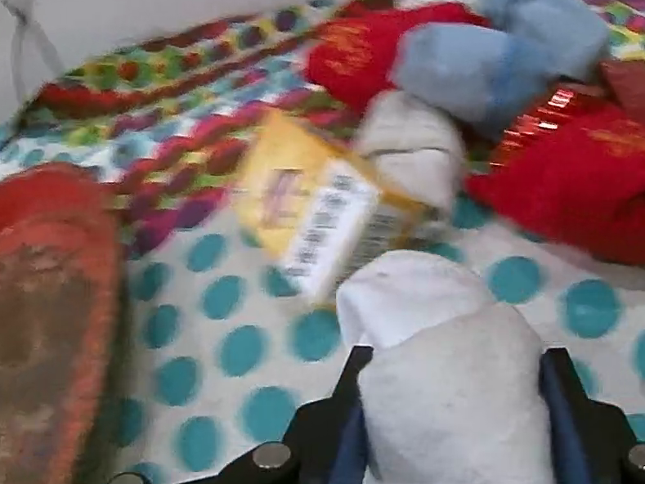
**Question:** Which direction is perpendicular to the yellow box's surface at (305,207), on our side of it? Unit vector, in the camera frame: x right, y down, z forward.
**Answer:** (-0.72, -0.14, -0.68)

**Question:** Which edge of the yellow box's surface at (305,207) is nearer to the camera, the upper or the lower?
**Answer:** lower

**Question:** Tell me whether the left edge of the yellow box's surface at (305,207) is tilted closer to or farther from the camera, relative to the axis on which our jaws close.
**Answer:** farther

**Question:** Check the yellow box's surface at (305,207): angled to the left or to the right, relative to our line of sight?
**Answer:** left

